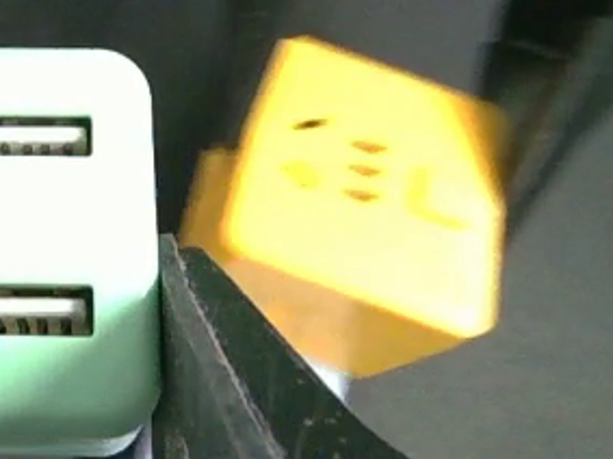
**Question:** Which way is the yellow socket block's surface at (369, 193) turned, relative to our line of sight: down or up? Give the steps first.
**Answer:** Normal (right, down, forward): (0.36, -0.31, -0.88)
Result: Up

